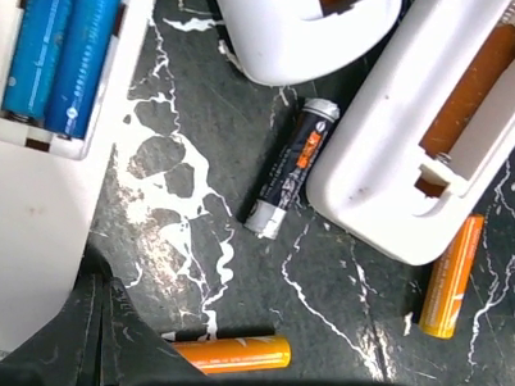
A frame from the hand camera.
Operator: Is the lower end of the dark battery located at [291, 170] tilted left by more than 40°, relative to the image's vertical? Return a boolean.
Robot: false
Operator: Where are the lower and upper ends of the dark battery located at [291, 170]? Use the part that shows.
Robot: [256, 234] and [328, 101]
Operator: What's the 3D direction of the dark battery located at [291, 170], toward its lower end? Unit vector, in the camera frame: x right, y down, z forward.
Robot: [-0.46, 0.89, 0.01]
